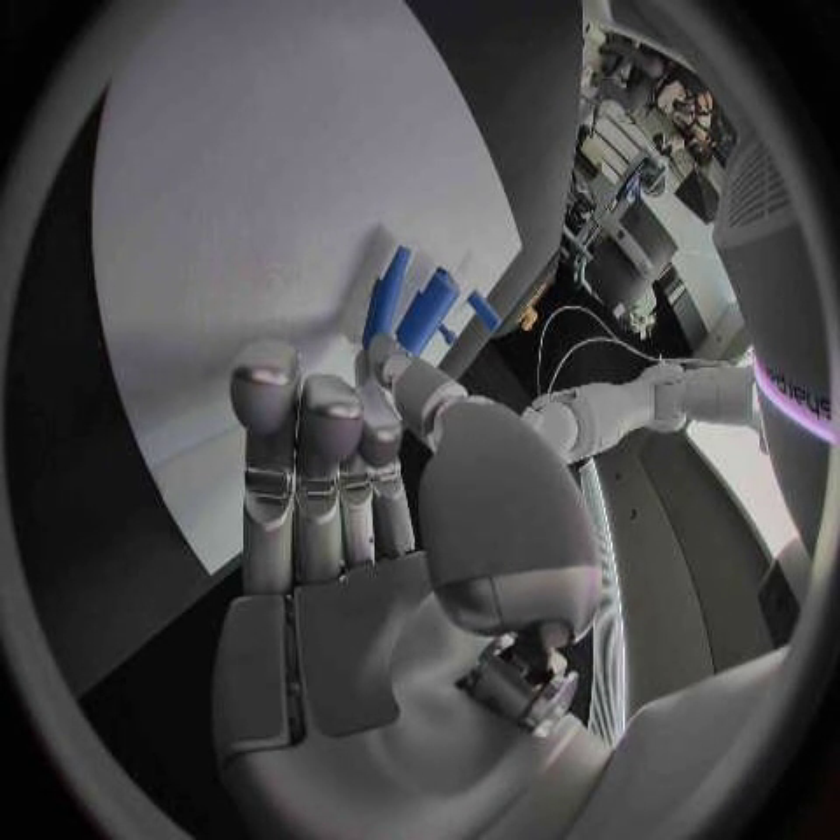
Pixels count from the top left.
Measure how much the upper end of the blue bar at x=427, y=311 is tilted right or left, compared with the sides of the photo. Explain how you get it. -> Ends: upper x=452, y=277; lower x=403, y=346
Result: right by 35°
